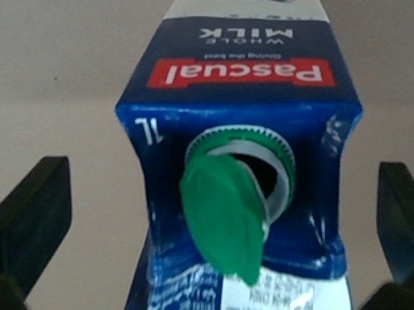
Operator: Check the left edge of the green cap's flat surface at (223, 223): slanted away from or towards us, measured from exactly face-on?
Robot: Away from us.
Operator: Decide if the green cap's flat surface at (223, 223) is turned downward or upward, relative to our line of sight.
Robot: Downward.
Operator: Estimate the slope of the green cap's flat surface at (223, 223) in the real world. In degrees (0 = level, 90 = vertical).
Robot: 27°.
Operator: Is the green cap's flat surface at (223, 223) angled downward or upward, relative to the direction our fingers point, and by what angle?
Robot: Downward by 3°.
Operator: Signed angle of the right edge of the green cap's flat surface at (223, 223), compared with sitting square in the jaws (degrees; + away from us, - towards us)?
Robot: -26
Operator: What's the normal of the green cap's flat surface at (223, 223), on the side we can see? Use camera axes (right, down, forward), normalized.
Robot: [-0.52, 0.39, -0.76]
